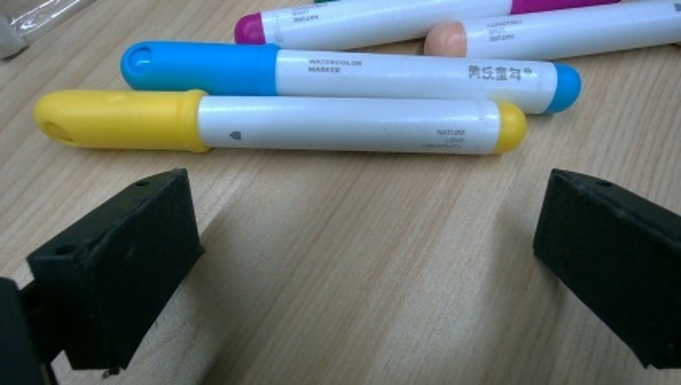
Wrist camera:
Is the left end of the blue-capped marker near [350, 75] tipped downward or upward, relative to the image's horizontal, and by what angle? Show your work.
Ends: left [121, 66]; right [581, 86]
Result: up by 2 deg
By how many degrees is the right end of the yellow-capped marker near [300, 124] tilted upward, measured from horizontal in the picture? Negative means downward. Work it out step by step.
Ends: right [525, 131]; left [35, 118]
Result: -2
